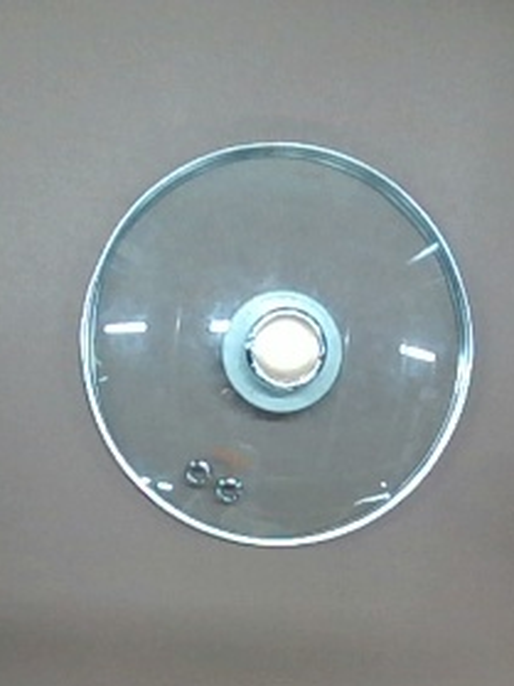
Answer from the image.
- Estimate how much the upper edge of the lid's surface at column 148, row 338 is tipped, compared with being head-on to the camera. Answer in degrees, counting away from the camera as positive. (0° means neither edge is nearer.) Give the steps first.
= Normal (right, down, forward): [0.07, -0.07, -0.99]
Result: 4
